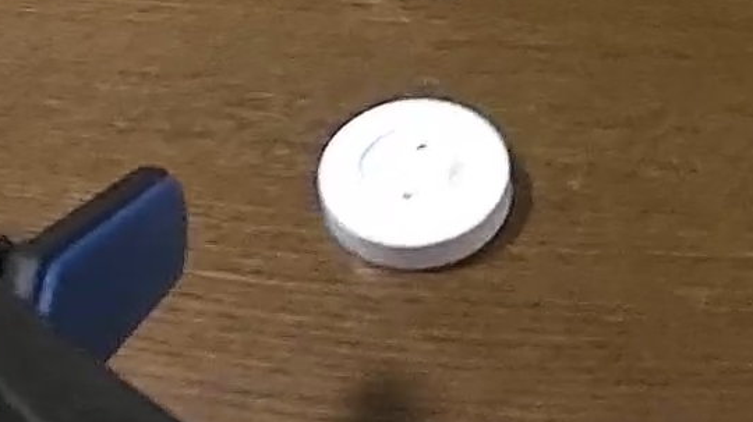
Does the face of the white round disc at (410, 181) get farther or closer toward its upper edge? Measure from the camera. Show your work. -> Normal (right, down, forward): [-0.13, -0.57, -0.81]
Result: farther
